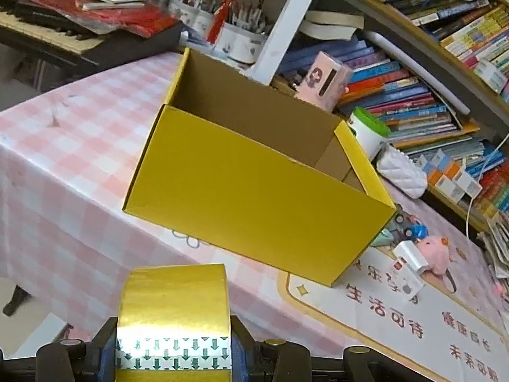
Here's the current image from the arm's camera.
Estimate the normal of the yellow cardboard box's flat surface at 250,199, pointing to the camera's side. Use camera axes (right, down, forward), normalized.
[0.07, 0.57, -0.82]

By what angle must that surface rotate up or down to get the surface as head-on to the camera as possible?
turn it 36° up

